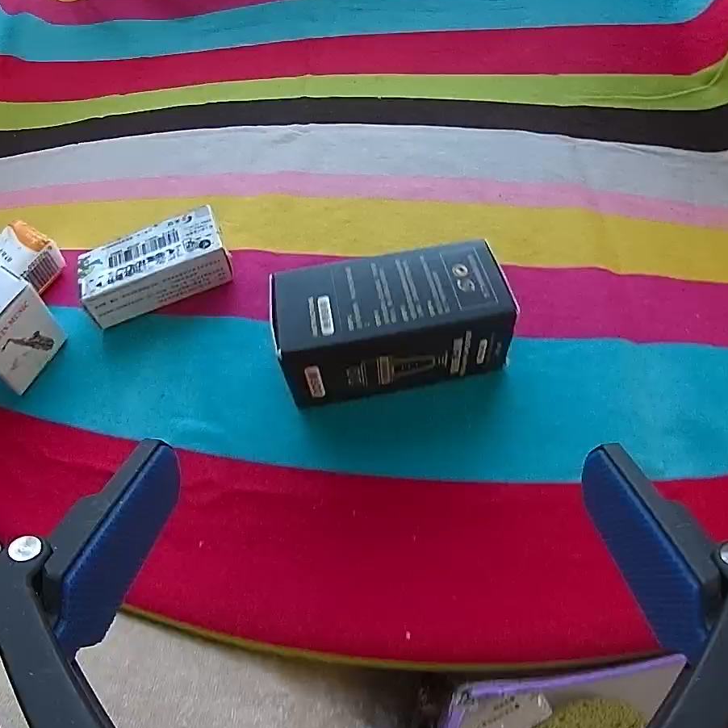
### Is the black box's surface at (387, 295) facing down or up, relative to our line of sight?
up

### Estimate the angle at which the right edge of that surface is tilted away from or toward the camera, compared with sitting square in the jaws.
toward by 3°

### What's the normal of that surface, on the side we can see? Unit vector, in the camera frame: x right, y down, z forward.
[-0.06, -0.51, -0.86]

